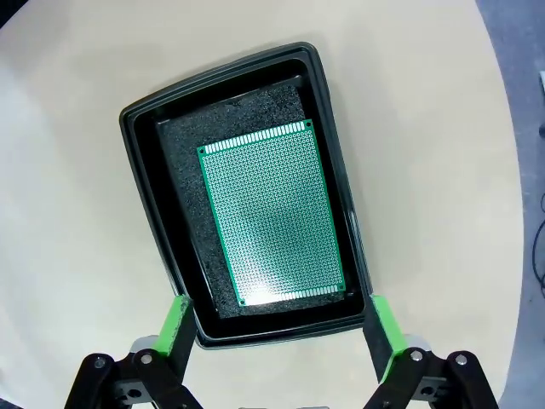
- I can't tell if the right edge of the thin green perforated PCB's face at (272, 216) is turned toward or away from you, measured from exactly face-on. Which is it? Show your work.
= Normal (right, down, forward): (-0.16, 0.21, -0.96)
Result: toward me
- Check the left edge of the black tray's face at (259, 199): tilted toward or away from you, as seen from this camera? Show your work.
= Normal (right, down, forward): (-0.16, 0.21, -0.96)
Result: away from me
